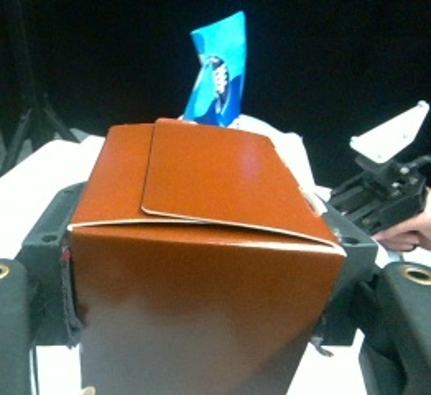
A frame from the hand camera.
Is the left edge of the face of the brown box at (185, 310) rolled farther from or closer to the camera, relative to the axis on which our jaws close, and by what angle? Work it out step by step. Normal (right, down, forward): x=0.12, y=0.46, z=-0.88
Line between the fingertips: x=0.98, y=0.00, z=0.18
Result: Farther from the camera by 2 degrees
